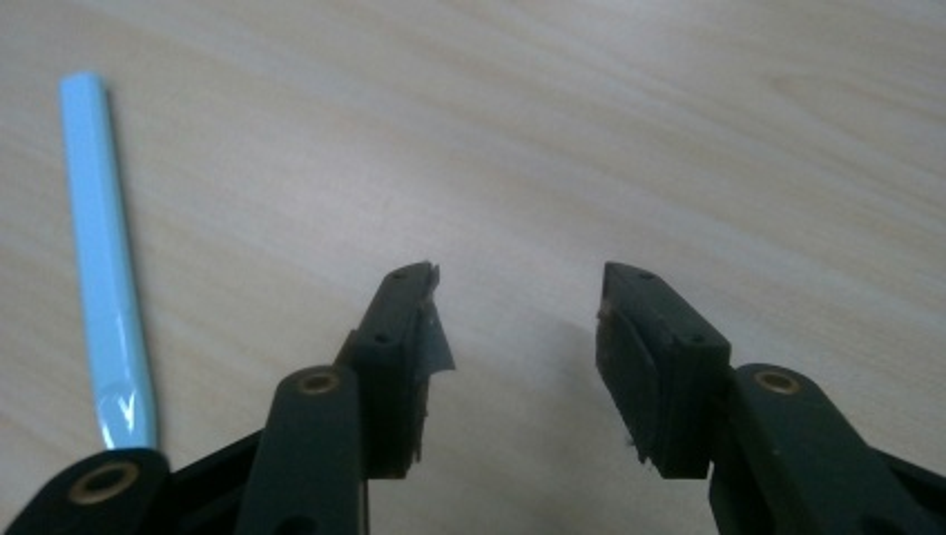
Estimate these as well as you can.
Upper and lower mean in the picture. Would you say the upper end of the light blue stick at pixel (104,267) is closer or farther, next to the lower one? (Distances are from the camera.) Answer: Farther.
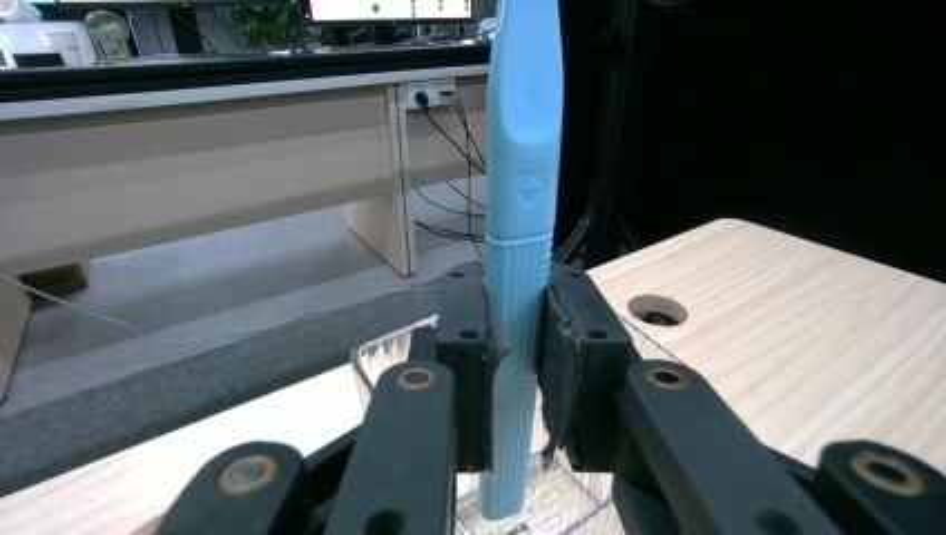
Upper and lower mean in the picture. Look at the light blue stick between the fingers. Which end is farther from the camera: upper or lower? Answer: The lower end.
